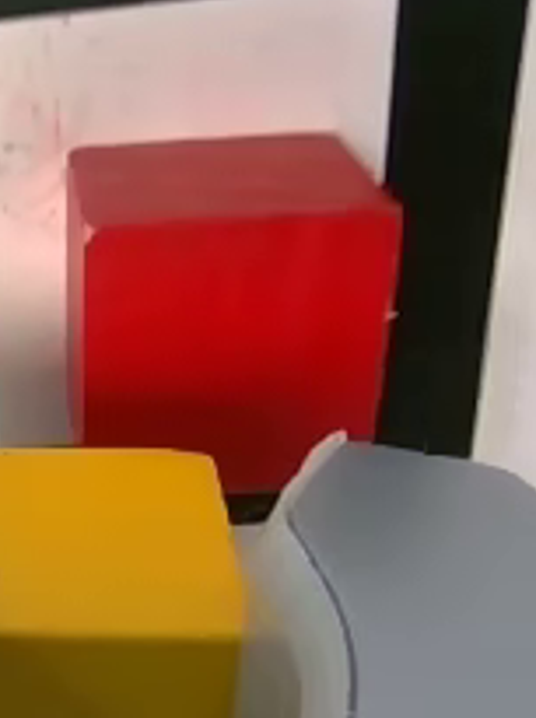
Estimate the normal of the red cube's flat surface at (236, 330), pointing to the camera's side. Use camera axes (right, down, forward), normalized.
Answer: [0.20, 0.39, -0.90]
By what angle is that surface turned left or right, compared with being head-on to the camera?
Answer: Right by 11°.
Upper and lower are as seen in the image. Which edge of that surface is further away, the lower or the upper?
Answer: Lower.
